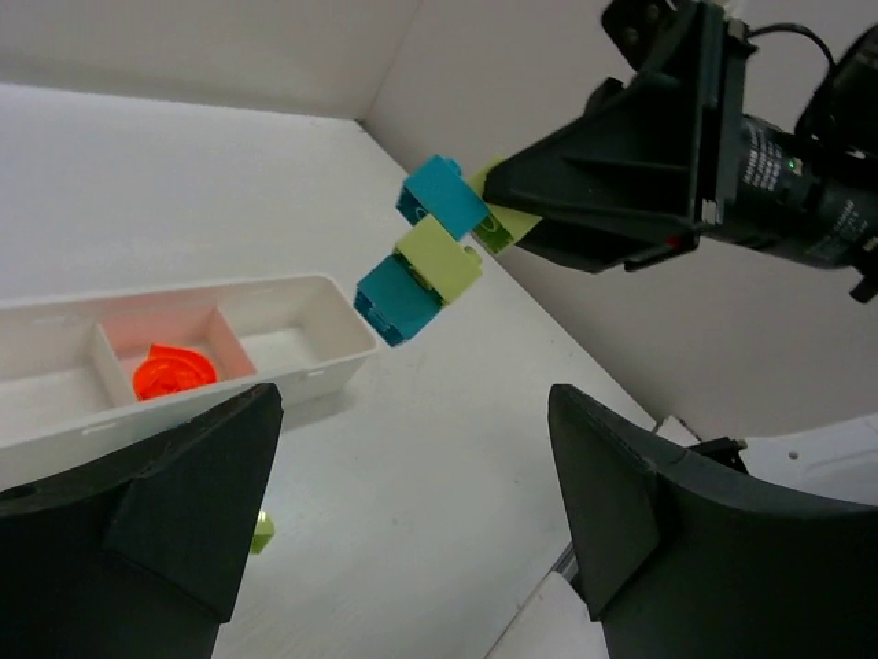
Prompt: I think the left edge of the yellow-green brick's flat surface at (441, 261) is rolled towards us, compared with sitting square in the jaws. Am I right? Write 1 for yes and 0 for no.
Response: 1

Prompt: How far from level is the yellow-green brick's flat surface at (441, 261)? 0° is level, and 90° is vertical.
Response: 50 degrees.

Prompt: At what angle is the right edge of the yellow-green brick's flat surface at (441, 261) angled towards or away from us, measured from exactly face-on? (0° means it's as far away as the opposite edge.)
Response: 8 degrees away.

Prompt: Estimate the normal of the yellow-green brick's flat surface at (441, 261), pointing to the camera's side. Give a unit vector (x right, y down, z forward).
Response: [0.13, -0.03, -0.99]

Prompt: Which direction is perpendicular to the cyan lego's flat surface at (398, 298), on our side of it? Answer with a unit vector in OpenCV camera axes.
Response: [0.11, -0.08, -0.99]

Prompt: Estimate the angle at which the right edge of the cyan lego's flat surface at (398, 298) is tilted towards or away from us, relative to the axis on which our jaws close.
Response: 7 degrees away.

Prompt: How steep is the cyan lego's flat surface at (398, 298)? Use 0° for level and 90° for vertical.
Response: 48 degrees.

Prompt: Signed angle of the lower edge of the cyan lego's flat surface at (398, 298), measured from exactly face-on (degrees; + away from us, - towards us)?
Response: -8

